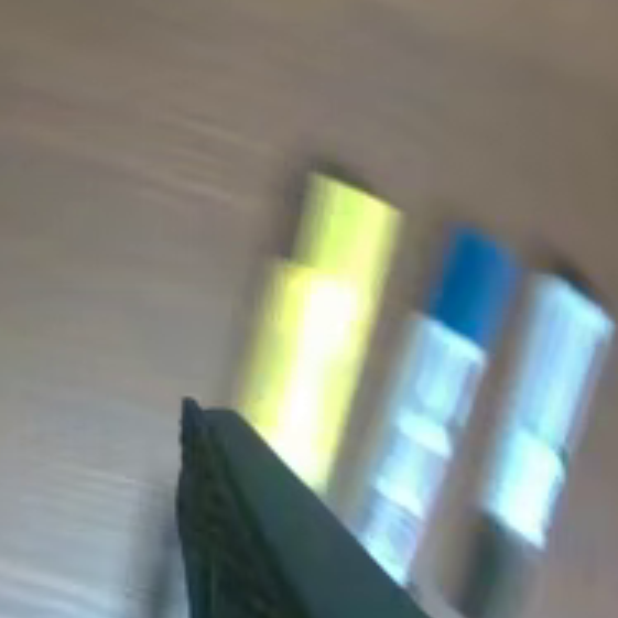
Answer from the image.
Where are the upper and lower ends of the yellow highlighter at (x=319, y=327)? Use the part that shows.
(x=364, y=184) and (x=272, y=475)
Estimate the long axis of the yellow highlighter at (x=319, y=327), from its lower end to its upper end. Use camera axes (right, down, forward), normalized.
(0.32, -0.95, 0.07)
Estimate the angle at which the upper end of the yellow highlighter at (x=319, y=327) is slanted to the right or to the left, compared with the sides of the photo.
17° to the right
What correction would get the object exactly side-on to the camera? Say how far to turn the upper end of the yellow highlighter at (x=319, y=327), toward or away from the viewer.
turn it 3° toward the viewer
